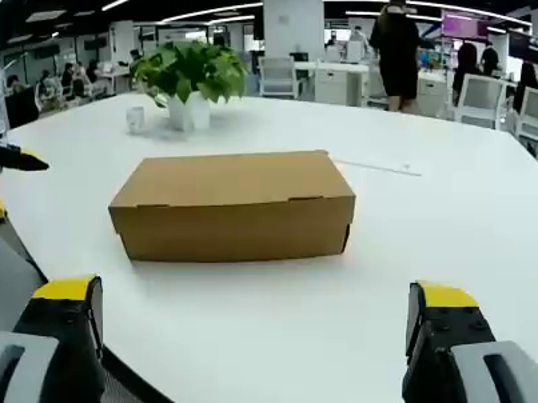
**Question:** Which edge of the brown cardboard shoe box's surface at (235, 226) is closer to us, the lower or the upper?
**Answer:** Upper.

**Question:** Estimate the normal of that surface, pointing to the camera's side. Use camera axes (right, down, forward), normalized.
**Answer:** (0.08, 0.55, -0.83)

